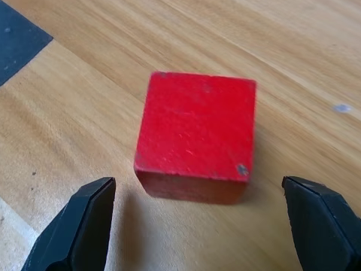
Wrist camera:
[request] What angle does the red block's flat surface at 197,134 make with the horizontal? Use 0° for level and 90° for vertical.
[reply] 1°
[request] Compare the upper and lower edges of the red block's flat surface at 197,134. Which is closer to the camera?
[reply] Lower
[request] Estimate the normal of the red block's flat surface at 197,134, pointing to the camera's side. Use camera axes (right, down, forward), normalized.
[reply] x=-0.01, y=-0.43, z=-0.90
